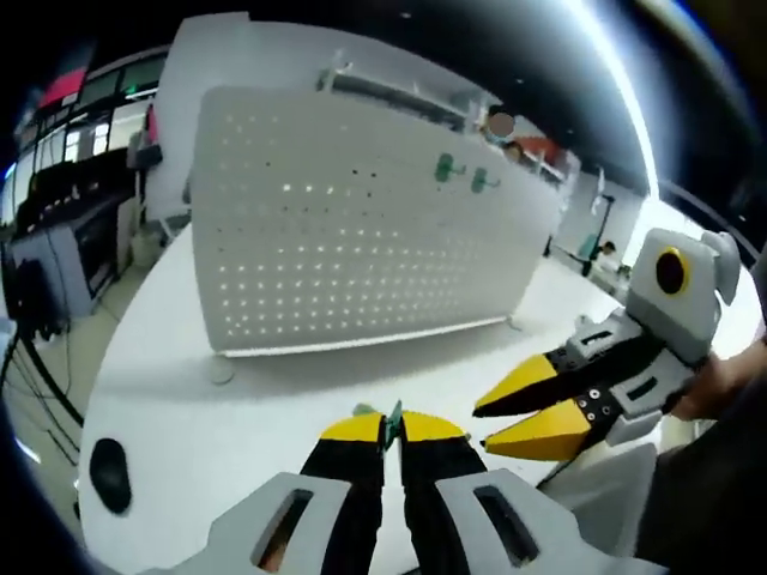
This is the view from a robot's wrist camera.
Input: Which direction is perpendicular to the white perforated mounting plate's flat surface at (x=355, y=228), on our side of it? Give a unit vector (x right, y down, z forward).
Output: (0.42, 0.51, -0.75)
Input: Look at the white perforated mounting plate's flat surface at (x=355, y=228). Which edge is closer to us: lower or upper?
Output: upper
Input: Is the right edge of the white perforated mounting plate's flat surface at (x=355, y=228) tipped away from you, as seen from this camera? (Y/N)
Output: Y
